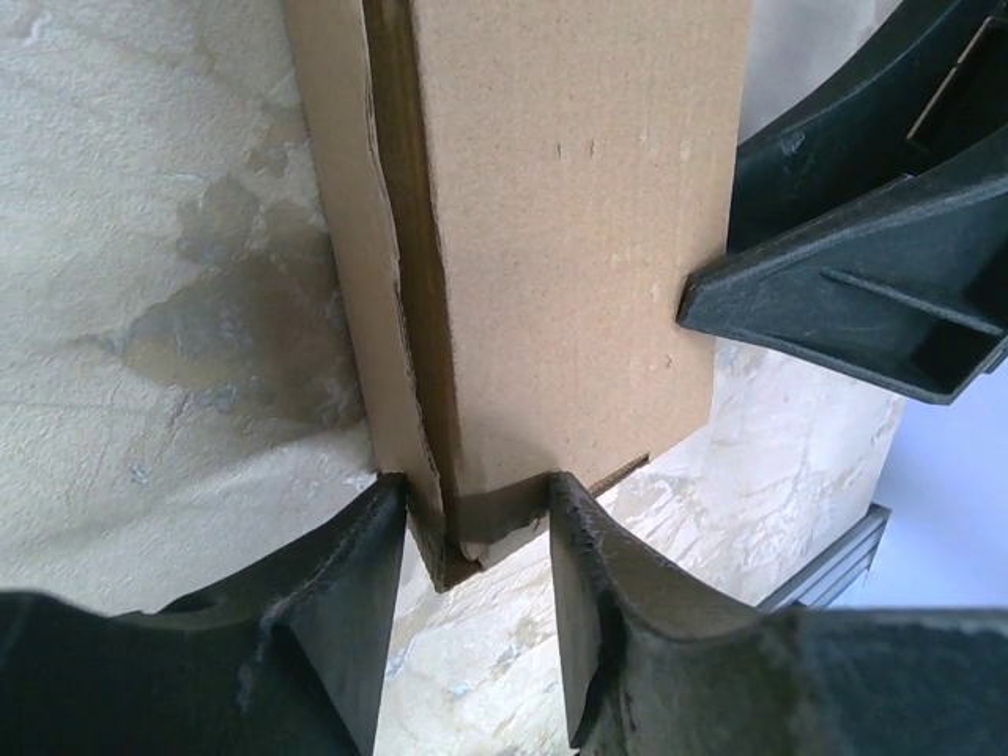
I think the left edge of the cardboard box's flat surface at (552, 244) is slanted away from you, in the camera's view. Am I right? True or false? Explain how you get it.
Normal (right, down, forward): [0.64, 0.32, -0.70]
Result: False
